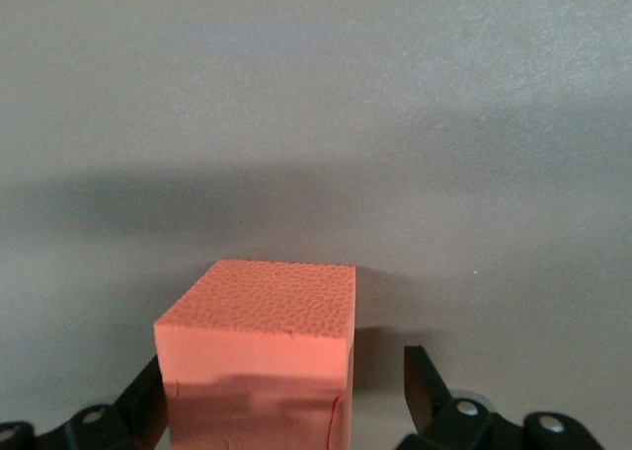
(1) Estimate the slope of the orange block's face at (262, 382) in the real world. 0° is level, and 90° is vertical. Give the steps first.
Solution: Normal (right, down, forward): (-0.12, 0.26, -0.96)
Up: (-0.11, 0.27, -0.96)
Result: 1°
